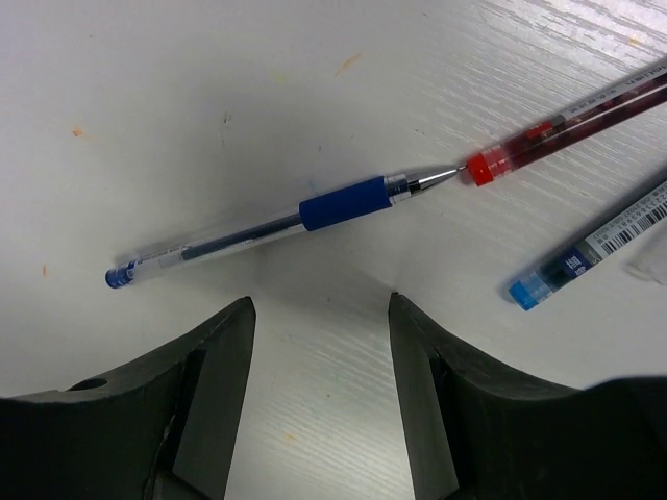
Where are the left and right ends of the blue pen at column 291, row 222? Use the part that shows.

column 106, row 281 and column 464, row 167

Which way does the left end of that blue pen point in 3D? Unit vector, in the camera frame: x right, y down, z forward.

(-0.92, 0.26, 0.30)

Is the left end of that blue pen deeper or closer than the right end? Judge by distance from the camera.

Deeper

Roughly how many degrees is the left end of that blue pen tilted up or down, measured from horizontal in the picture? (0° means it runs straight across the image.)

Down by 18 deg

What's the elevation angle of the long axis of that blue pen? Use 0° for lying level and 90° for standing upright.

2 deg

